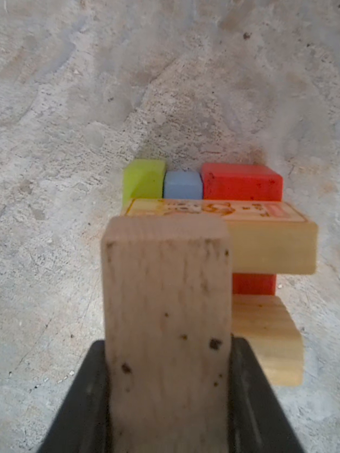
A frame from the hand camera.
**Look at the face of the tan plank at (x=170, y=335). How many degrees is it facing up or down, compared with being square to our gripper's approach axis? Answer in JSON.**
{"direction": "up", "degrees": 17}

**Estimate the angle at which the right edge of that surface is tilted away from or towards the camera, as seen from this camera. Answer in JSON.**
{"direction": "towards", "degrees": 1}

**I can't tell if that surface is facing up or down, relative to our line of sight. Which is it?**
Down.

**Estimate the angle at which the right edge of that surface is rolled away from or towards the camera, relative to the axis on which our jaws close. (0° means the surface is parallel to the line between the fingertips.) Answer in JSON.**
{"direction": "towards", "degrees": 1}

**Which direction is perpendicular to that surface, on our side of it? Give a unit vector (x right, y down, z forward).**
(-0.02, 0.34, -0.94)

